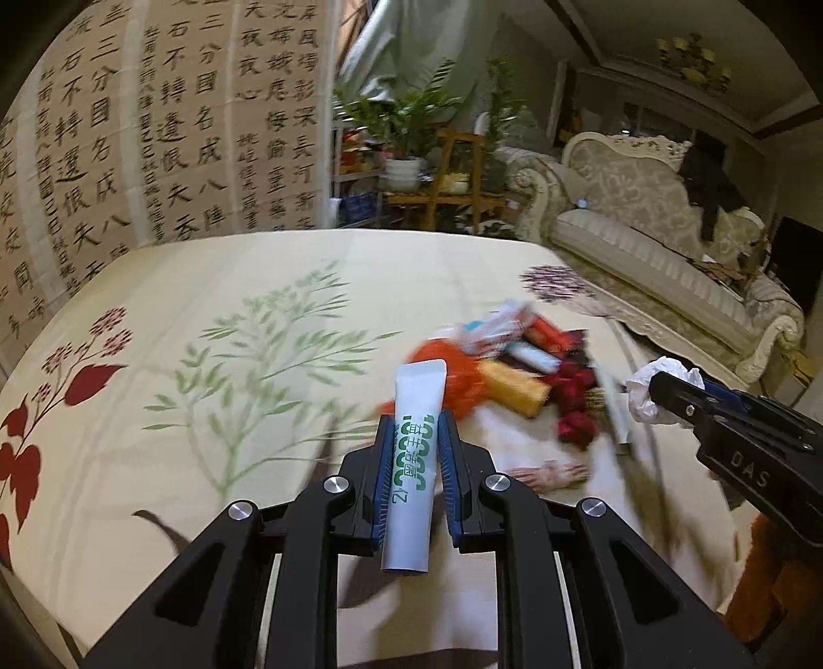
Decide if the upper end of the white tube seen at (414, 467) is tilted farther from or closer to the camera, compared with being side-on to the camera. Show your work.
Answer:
Ends: upper (424, 358); lower (404, 574)
Axis, lower to upper (right, down, forward): (0.09, -0.66, 0.75)
Result: Farther from the camera
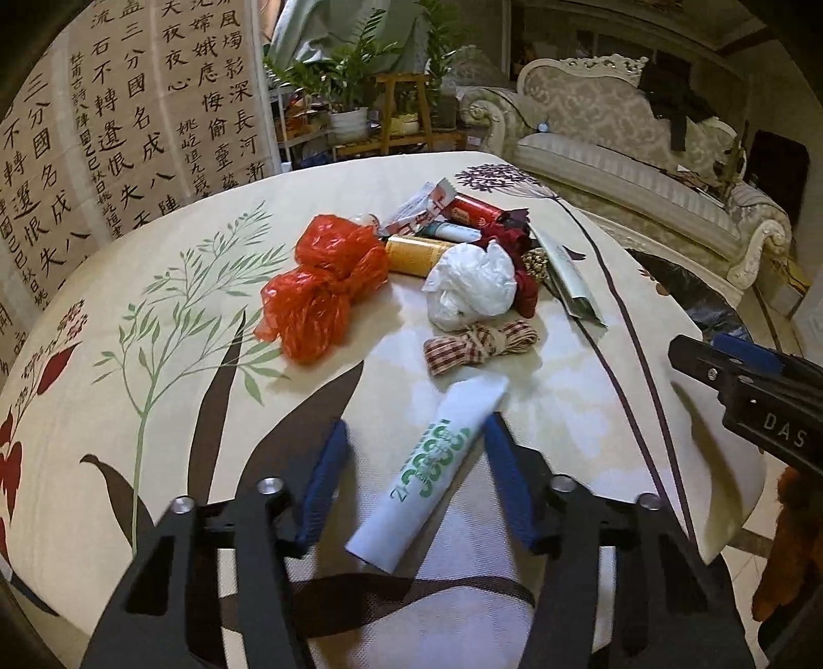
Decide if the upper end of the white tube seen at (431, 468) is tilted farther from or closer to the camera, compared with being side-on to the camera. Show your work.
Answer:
Ends: upper (489, 367); lower (366, 564)
Axis, lower to upper (right, down, forward): (0.51, -0.58, 0.64)
Result: Farther from the camera
